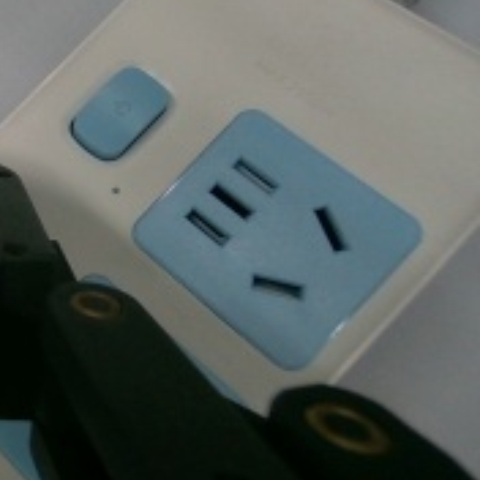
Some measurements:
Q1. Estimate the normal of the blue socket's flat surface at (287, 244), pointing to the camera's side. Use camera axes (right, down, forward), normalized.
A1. x=0.31, y=-0.17, z=-0.94

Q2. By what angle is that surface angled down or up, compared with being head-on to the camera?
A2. 10° up.

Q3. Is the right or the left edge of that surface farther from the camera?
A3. Right.

